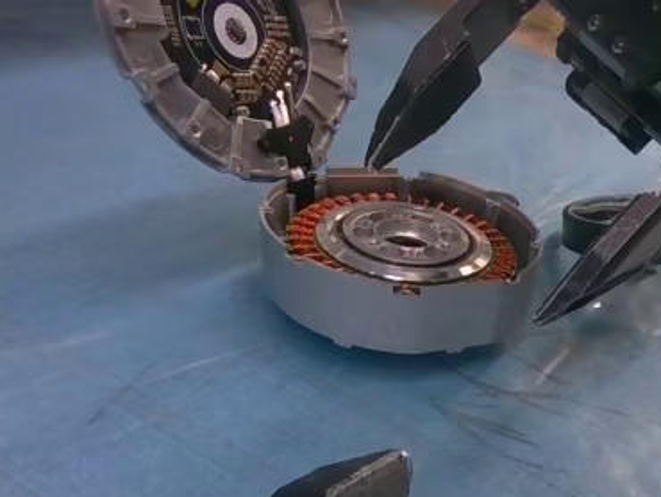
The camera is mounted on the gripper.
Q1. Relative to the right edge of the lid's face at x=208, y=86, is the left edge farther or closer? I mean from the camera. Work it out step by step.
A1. Normal (right, down, forward): [0.60, 0.09, -0.79]
Result: Closer.

